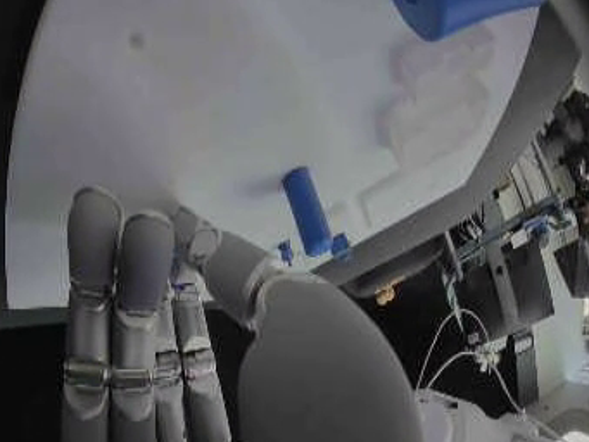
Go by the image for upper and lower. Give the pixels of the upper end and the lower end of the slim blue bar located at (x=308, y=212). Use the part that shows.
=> (x=292, y=171) and (x=322, y=254)
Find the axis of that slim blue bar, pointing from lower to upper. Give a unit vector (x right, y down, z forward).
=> [-0.34, -0.84, 0.42]
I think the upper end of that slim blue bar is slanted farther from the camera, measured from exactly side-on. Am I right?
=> yes
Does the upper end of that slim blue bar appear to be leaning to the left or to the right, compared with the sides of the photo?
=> left
